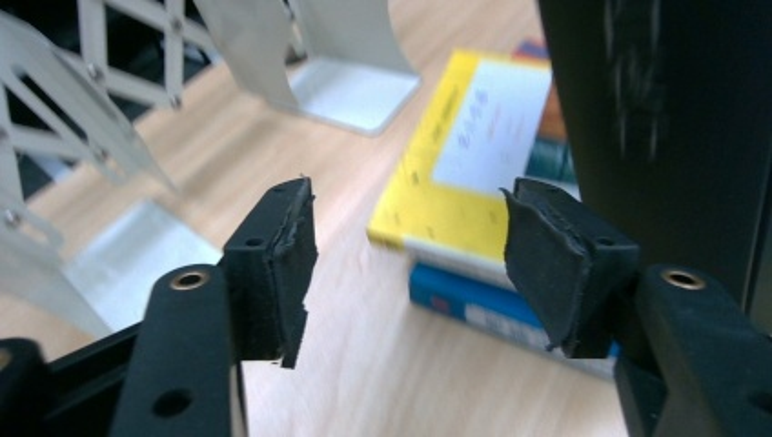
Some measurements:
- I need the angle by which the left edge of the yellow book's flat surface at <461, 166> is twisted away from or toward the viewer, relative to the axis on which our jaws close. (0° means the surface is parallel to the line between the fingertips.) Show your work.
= Normal (right, down, forward): x=-0.16, y=-0.54, z=-0.82
Line between the fingertips: x=1.00, y=0.00, z=0.00
Result: Away from the viewer by 9°.
